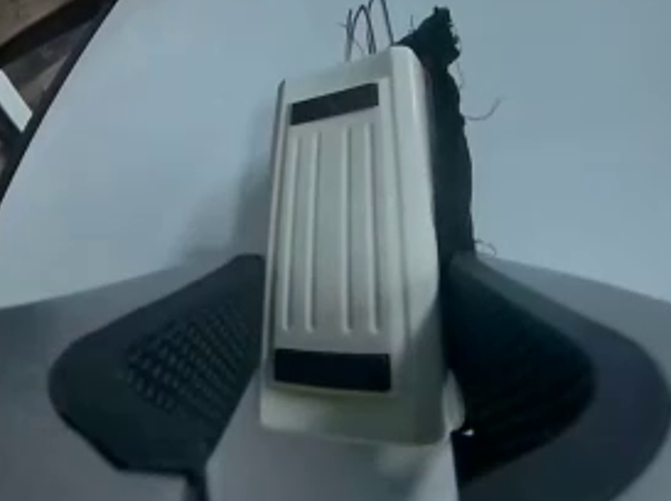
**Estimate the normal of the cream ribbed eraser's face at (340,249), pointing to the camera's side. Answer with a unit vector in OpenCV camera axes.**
(-0.38, -0.11, -0.92)

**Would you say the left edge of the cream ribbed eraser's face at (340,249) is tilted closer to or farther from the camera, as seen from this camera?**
Farther from the camera

